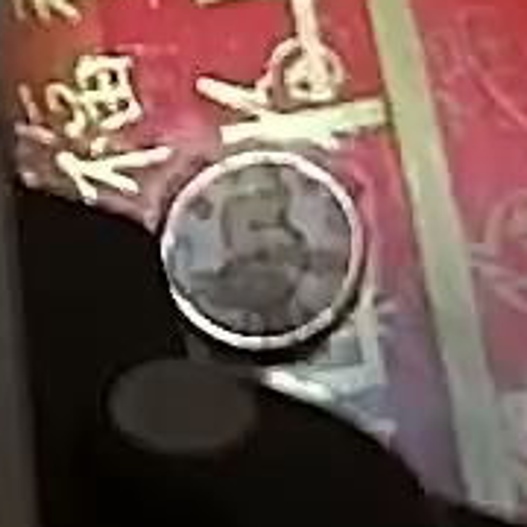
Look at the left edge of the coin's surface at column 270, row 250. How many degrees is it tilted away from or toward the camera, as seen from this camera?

6 degrees toward.

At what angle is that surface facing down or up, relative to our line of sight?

11 degrees up.

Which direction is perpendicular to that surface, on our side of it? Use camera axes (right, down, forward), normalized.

[0.09, -0.17, -0.98]

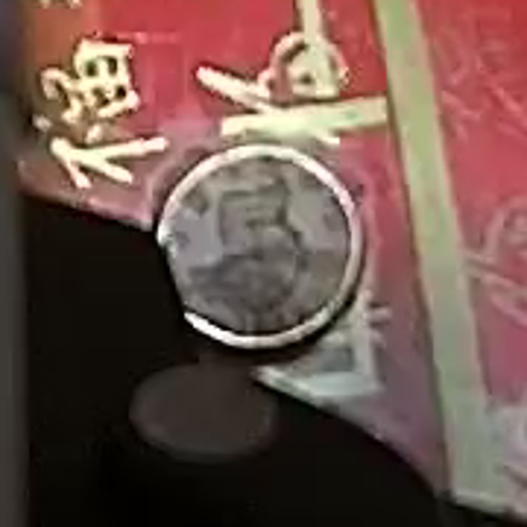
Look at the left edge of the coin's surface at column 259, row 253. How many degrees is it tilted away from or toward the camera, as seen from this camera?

1 degree toward.

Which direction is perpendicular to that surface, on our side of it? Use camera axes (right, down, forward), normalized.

[0.03, -0.10, -0.99]

